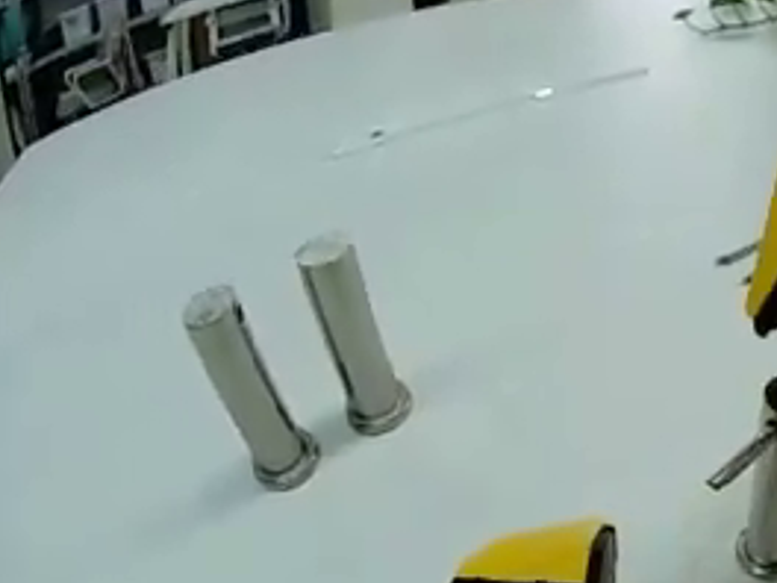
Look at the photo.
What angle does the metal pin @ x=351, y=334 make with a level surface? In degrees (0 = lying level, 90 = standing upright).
89°
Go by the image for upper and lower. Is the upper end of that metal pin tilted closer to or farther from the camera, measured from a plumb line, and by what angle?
1° farther
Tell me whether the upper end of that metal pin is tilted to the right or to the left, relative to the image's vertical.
left
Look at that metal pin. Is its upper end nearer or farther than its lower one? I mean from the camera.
nearer
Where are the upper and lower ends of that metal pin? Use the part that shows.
x=321, y=236 and x=388, y=431
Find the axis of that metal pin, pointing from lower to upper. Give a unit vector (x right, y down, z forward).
x=-0.23, y=-0.83, z=-0.51
